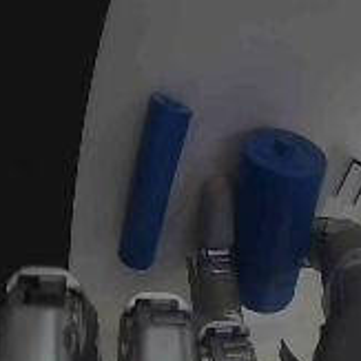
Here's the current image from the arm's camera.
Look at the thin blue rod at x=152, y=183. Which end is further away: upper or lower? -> The lower end
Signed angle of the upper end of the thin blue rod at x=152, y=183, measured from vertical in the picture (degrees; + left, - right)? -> -12
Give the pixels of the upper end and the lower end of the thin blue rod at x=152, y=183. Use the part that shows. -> x=172, y=98 and x=135, y=269
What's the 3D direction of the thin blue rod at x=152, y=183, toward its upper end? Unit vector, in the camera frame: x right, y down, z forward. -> (0.28, -0.89, -0.36)
